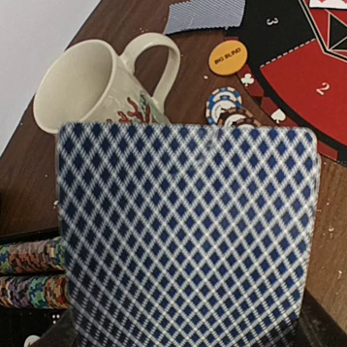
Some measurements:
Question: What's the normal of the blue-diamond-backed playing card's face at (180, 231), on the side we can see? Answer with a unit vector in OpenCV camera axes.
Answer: x=0.01, y=0.18, z=-0.98

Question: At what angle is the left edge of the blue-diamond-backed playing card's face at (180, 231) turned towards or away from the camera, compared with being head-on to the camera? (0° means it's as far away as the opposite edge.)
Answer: Towards by 2°

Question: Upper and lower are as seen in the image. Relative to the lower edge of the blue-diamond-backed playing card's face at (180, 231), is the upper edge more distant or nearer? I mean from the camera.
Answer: Nearer

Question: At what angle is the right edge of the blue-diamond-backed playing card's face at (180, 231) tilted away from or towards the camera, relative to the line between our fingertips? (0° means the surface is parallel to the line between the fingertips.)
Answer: Away by 5°

